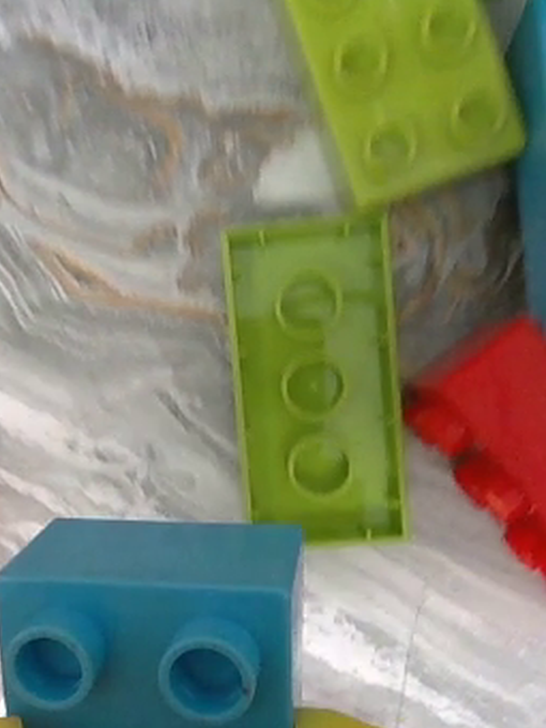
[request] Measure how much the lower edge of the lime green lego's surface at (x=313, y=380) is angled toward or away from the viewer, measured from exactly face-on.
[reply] 1° away
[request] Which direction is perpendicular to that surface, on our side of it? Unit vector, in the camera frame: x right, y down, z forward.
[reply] (-0.02, -0.01, -1.00)
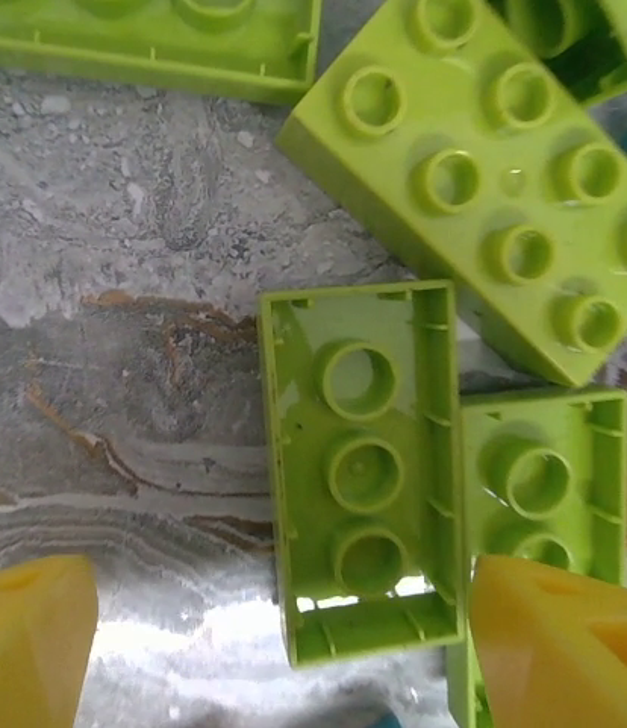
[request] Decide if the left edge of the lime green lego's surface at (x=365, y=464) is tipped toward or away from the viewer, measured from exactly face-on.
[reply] toward
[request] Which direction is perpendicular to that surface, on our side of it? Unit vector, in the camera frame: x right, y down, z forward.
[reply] (0.27, 0.11, -0.96)
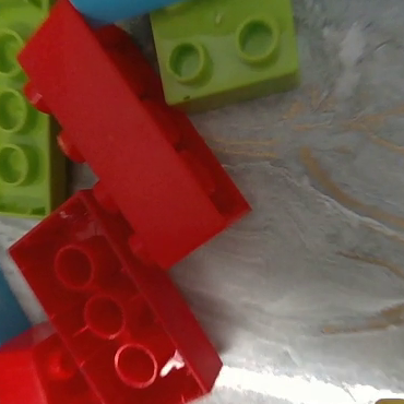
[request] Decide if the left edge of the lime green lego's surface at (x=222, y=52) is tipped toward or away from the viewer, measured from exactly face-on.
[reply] away
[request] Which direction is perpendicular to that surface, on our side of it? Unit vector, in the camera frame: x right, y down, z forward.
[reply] (-0.20, 0.13, -0.97)
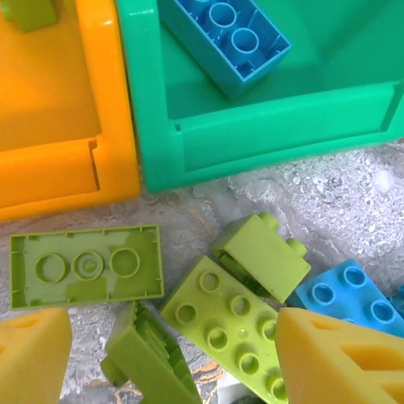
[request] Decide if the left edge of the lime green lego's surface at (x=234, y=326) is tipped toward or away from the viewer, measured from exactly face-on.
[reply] toward
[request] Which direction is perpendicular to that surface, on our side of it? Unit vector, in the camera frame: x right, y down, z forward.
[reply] (0.14, -0.13, -0.98)
